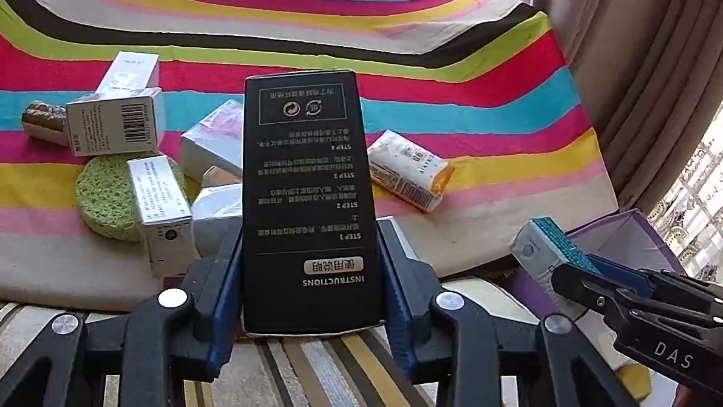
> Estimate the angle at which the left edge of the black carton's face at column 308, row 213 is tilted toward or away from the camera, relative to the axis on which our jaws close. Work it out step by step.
Normal (right, down, forward): (0.09, -0.27, -0.96)
Line between the fingertips: (0.99, -0.01, 0.15)
Result: away by 3 degrees
